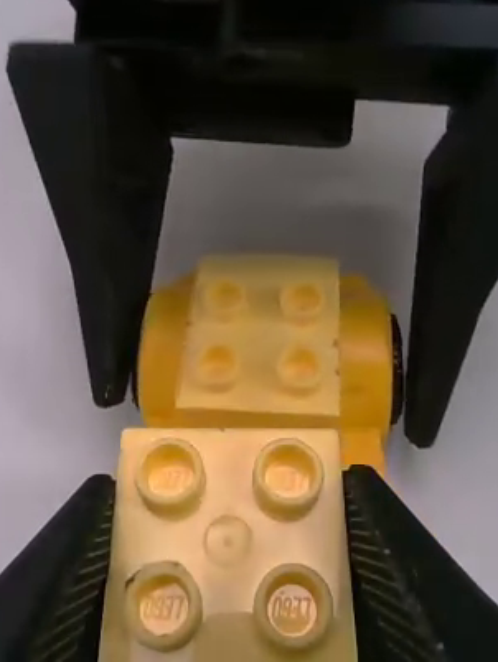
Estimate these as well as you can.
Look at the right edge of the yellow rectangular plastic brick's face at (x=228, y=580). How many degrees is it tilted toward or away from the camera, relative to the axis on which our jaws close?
3 degrees toward
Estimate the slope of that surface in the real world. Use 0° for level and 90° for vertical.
1 degree
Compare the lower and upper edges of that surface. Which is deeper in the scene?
upper
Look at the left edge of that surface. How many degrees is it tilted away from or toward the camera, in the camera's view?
3 degrees away
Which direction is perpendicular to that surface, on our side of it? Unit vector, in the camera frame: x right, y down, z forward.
[-0.03, -0.52, -0.85]
